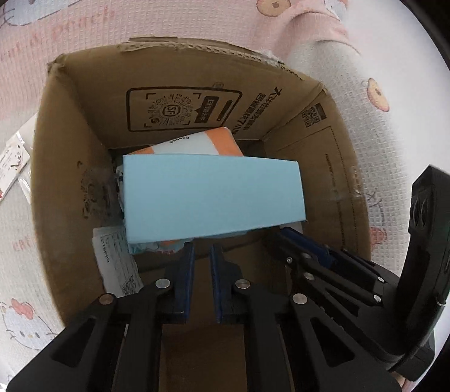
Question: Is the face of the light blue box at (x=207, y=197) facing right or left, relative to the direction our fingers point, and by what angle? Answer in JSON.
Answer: {"direction": "right", "degrees": 19}

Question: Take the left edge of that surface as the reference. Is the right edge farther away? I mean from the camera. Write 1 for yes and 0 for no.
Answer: 1

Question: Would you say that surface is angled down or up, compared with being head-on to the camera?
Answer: Up

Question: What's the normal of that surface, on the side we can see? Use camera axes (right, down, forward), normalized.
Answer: x=0.42, y=-0.14, z=-0.89

